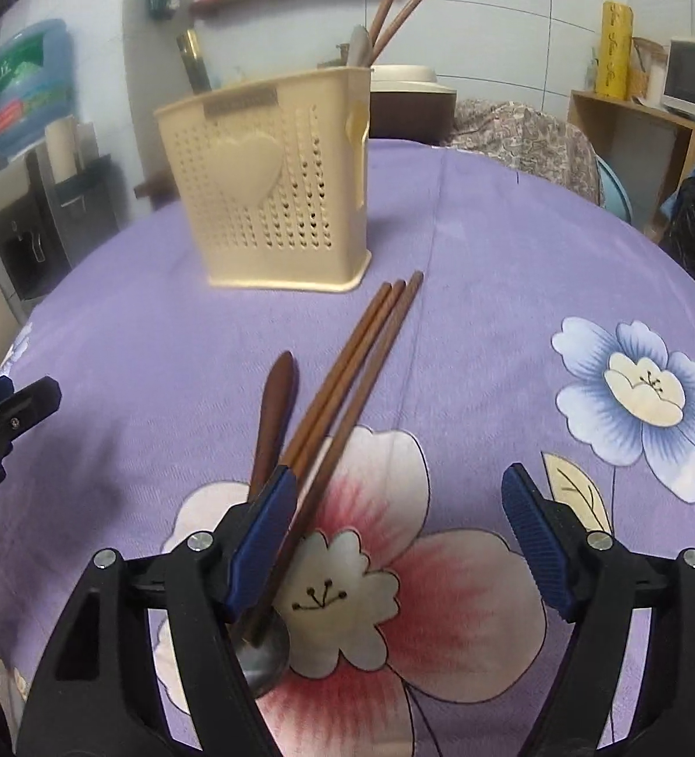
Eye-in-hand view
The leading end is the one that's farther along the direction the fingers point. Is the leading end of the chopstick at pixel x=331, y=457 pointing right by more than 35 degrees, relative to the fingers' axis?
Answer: No
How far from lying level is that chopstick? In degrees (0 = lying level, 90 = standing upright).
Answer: 0 degrees
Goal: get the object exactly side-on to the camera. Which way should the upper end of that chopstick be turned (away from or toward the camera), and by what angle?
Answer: Turn it toward the camera by 32 degrees
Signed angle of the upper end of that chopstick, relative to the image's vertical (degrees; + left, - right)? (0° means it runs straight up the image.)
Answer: -25
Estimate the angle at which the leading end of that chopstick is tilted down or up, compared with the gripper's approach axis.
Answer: Up by 35 degrees
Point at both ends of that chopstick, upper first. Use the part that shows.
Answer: x=422, y=272 and x=248, y=642
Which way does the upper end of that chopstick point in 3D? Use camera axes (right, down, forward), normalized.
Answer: (0.39, -0.73, 0.57)
